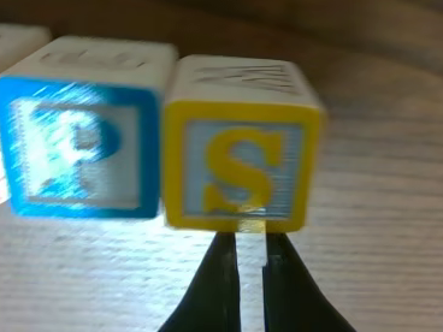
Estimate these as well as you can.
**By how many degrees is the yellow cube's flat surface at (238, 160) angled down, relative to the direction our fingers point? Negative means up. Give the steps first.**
Normal (right, down, forward): x=0.00, y=0.52, z=-0.86
Fingers: x=0.04, y=-0.53, z=0.85
Result: -1

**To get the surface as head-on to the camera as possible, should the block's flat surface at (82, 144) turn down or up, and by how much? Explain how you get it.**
Normal (right, down, forward): x=0.02, y=0.51, z=-0.86
Result: turn it 29° up

